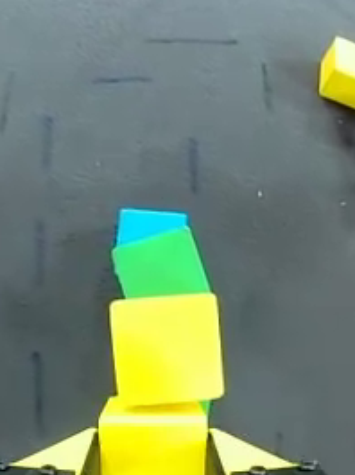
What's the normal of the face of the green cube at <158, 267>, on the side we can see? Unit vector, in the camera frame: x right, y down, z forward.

x=0.03, y=-0.20, z=-0.98

